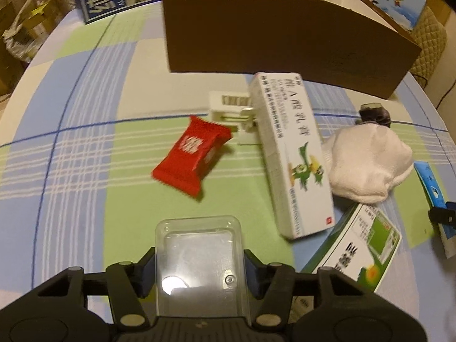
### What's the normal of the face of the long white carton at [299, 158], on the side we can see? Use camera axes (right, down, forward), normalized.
[0.19, -0.16, -0.97]

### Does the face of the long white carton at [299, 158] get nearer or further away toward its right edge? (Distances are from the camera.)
further away

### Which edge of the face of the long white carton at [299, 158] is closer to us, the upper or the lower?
the lower edge

